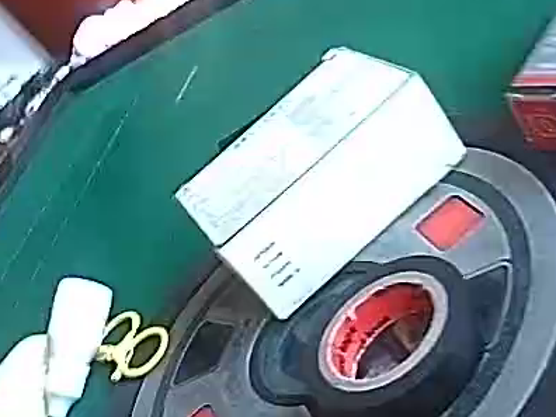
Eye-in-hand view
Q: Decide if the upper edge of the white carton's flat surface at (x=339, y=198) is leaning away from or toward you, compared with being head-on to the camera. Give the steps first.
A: Normal (right, down, forward): [0.36, 0.31, -0.88]
Result: Toward.
